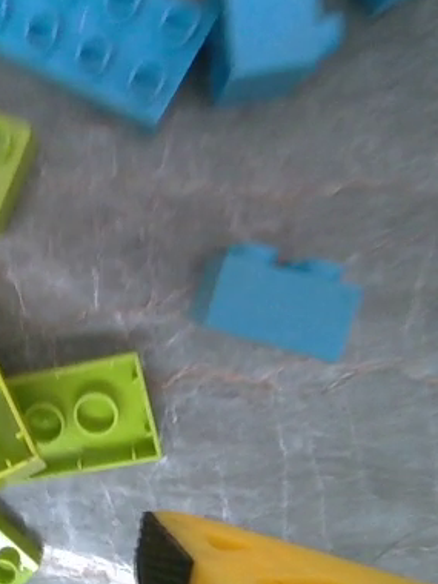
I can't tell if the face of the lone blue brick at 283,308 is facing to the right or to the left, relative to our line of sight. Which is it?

Right.

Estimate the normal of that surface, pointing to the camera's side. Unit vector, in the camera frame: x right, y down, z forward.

x=0.17, y=0.01, z=-0.99

